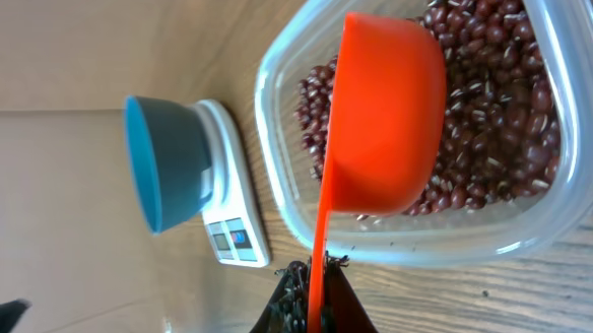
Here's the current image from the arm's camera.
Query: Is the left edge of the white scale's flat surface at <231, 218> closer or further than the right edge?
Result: Further
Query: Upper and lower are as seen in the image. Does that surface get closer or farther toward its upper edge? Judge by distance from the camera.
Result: Closer
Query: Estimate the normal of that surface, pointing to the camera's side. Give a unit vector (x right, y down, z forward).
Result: x=-0.79, y=0.25, z=-0.56
